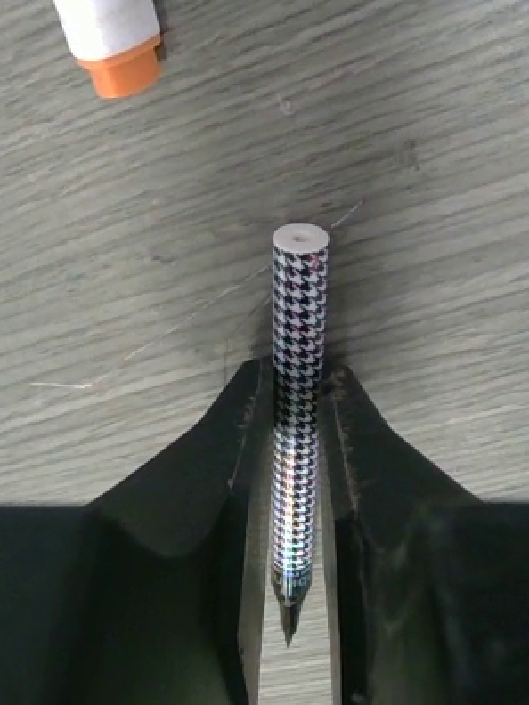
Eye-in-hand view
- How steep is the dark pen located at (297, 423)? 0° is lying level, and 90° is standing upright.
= 2°
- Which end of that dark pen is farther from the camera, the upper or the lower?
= lower
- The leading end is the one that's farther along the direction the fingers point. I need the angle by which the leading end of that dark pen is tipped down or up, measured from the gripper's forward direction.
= 73° up
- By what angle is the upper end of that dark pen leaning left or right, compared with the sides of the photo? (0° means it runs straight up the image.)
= 2° right
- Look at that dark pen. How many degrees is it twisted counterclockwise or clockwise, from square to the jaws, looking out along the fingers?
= 2° clockwise
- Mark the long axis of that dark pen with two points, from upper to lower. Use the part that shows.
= (303, 223) and (290, 640)
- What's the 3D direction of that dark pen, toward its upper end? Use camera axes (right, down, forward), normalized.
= (0.00, -0.78, -0.62)
